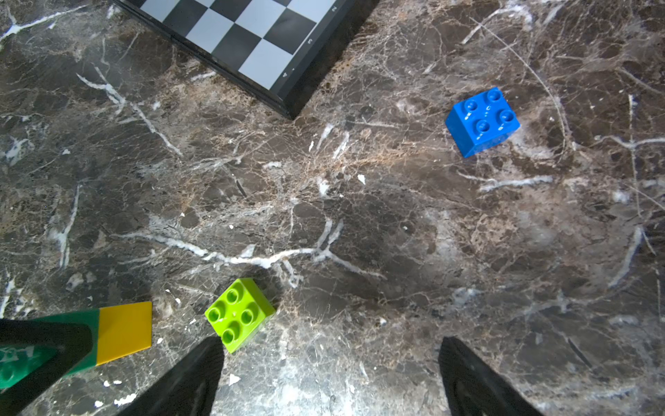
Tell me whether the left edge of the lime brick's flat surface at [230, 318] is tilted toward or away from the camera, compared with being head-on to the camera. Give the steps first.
Normal (right, down, forward): [-0.13, -0.28, -0.95]
Result: Away
